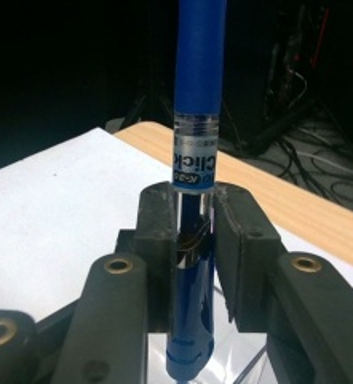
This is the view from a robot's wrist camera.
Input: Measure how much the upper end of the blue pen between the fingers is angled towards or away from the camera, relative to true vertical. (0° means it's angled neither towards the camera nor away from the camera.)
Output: Away from the camera by 28°
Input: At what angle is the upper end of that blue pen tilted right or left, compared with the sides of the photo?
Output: Right by 1°
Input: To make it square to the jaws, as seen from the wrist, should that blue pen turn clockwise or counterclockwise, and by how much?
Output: 0°
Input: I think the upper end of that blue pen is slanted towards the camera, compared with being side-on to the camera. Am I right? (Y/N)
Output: Y
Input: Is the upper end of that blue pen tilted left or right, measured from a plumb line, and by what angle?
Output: Left by 6°
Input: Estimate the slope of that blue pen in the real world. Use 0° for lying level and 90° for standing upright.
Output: 61°
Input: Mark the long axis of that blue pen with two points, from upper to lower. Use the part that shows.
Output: (200,0) and (192,381)
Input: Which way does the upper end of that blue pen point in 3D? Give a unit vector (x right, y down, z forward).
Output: x=0.01, y=-0.98, z=-0.17
